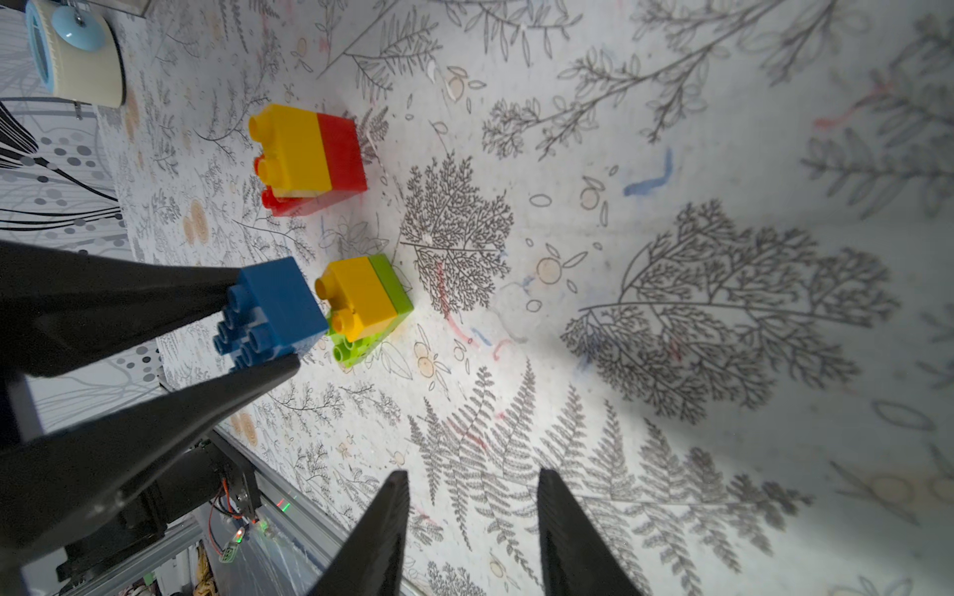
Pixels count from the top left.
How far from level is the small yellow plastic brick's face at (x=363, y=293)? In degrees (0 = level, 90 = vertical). 84 degrees
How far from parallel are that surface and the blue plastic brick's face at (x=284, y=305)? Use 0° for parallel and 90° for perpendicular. 5 degrees
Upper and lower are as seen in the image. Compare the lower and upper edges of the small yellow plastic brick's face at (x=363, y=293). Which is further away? Upper
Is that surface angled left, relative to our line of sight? No
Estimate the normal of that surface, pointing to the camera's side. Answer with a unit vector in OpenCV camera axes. x=0.57, y=-0.46, z=-0.68
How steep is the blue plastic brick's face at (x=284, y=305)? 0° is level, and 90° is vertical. 87 degrees
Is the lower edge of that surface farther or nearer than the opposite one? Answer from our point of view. Nearer
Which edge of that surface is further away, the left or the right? Right
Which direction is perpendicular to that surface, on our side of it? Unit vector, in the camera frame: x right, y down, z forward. x=0.64, y=-0.42, z=-0.64
